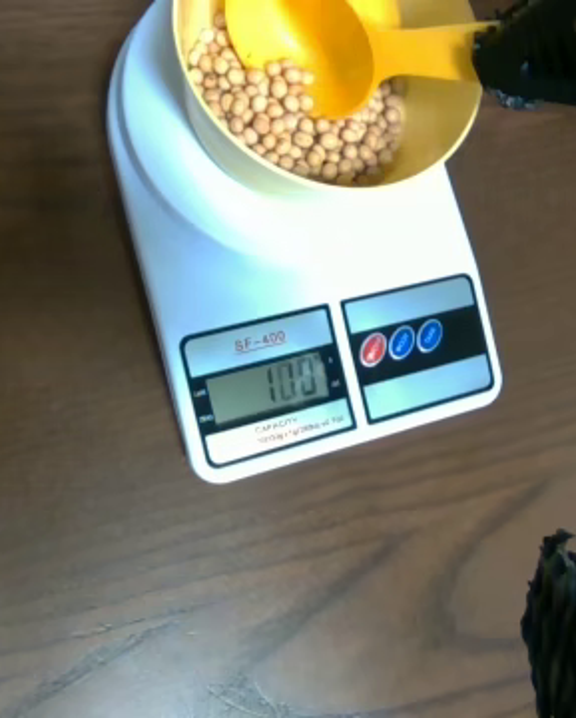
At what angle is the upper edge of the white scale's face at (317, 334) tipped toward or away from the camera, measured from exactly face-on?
6° away from the camera
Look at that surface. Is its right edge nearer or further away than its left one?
Further away
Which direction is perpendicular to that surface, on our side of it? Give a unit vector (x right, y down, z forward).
(0.34, -0.07, -0.94)
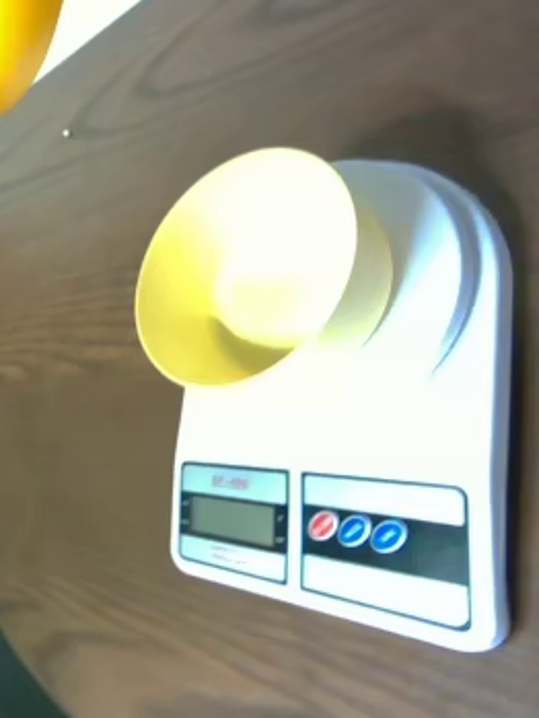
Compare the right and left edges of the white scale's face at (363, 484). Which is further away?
The left edge
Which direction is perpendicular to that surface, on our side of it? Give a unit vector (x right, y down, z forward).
(-0.61, -0.14, -0.78)
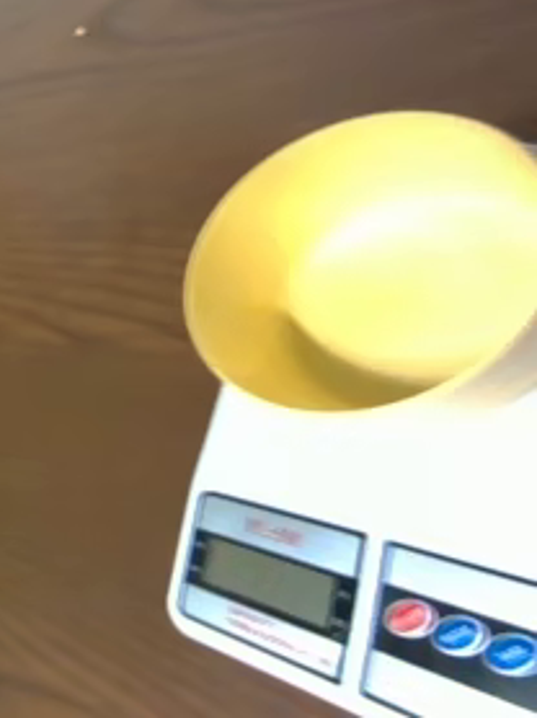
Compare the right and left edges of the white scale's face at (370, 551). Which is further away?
The left edge
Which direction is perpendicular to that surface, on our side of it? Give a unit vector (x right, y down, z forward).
(-0.54, -0.25, -0.81)
